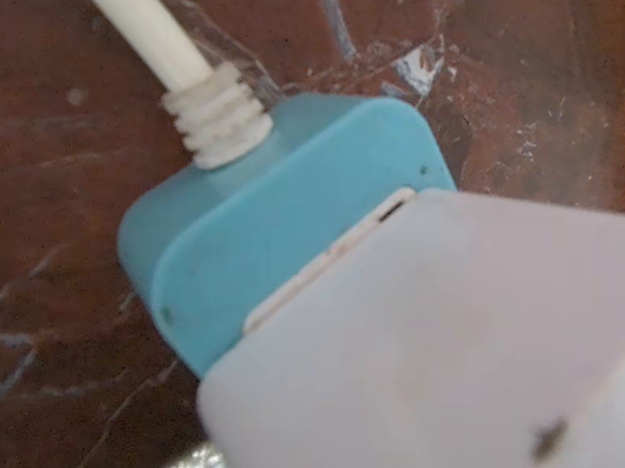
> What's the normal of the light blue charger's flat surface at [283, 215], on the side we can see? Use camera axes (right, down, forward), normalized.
x=0.23, y=0.02, z=-0.97
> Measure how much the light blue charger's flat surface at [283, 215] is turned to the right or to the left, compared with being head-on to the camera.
Right by 10 deg
